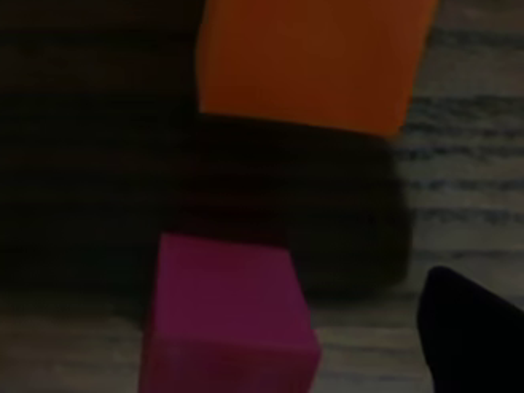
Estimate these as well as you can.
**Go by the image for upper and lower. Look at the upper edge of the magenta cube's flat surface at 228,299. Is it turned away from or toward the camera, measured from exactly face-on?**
away

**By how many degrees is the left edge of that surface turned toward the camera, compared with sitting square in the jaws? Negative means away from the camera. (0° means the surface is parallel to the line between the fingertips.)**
9

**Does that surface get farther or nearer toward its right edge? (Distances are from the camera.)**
farther

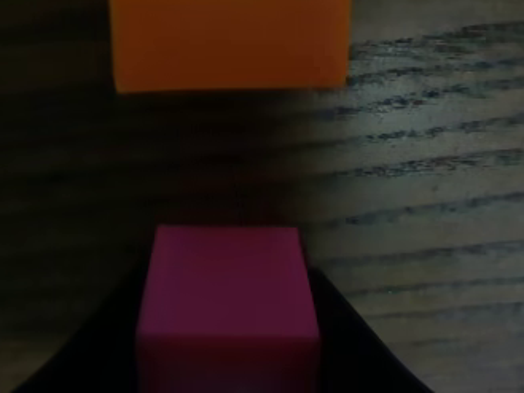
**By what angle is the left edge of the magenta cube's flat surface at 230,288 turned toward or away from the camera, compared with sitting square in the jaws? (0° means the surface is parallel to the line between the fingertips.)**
toward by 1°

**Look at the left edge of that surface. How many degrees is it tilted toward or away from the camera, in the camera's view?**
toward by 2°

